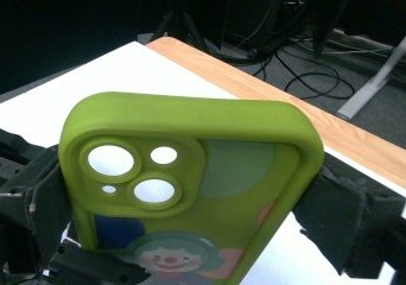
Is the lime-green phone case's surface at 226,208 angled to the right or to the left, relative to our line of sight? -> To the right
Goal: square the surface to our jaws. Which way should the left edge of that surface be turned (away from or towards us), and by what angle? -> 0 degrees
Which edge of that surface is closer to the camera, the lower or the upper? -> The upper edge
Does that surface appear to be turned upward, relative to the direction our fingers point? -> Nope
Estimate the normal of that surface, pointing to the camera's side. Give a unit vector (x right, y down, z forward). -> x=0.15, y=0.61, z=-0.78
